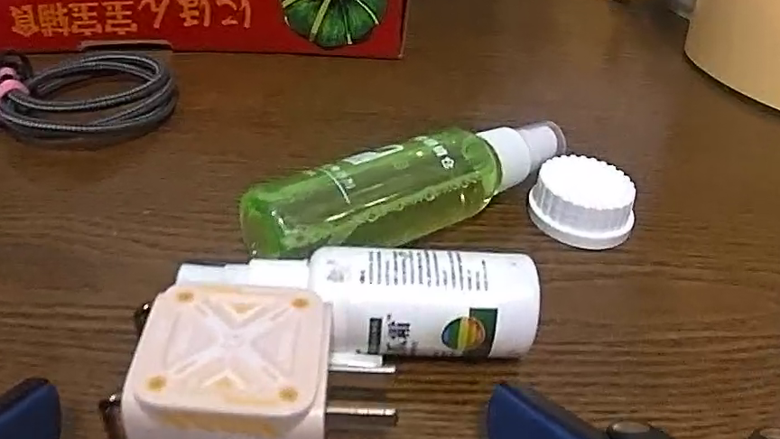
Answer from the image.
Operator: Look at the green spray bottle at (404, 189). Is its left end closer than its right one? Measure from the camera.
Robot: yes
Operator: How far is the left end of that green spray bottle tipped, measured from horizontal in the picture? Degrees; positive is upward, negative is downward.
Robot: -16
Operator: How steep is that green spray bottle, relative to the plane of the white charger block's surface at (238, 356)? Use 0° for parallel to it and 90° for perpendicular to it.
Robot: 3°
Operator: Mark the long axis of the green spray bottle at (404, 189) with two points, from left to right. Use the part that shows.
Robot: (242, 235) and (566, 144)
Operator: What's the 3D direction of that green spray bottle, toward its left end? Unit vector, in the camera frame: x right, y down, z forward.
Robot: x=-0.82, y=0.25, z=-0.52
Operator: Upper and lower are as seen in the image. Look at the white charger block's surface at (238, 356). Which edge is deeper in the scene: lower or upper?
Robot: the upper edge
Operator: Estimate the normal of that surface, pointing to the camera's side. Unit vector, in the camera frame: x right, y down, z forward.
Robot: x=0.06, y=-0.80, z=-0.59
